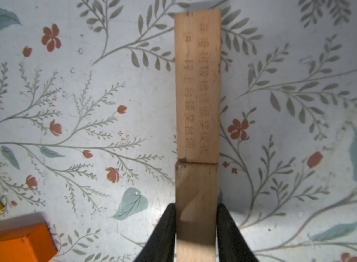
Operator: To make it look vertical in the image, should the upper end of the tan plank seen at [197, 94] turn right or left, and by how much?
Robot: Turn it right by 2°.
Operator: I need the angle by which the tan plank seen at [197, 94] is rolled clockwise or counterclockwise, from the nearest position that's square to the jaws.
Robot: Counterclockwise by 2°.
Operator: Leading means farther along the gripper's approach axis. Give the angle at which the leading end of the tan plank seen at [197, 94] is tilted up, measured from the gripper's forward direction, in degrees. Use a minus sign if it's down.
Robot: 71
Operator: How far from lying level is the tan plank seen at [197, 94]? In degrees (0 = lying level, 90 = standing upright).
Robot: 1°.
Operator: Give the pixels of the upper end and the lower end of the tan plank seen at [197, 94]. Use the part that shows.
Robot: [195, 9] and [199, 163]
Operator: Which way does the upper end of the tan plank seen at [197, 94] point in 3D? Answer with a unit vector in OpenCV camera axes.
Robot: x=-0.05, y=-0.99, z=-0.13
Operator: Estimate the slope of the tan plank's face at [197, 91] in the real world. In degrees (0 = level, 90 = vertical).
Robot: 3°.
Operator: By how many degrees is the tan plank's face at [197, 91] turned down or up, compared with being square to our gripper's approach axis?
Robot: Up by 19°.
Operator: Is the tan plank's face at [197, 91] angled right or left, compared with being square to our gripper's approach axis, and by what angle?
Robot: Left by 6°.
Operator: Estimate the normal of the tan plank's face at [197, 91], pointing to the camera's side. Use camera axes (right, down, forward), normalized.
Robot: x=-0.23, y=0.14, z=-0.96
